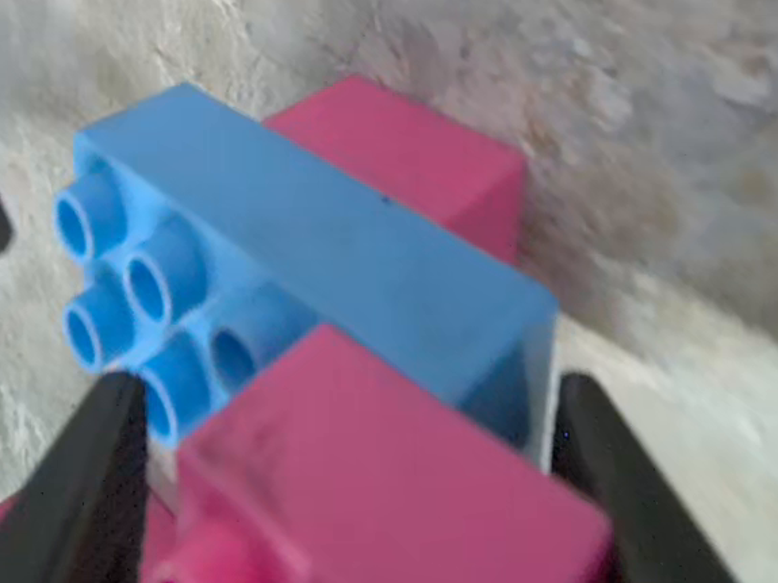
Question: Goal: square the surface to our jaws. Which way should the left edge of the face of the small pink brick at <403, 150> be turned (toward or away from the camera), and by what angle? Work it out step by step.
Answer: Normal (right, down, forward): [-0.02, -0.73, -0.68]
Line between the fingertips: [1.00, 0.00, 0.02]
Result: Turn it toward the camera by 2 degrees

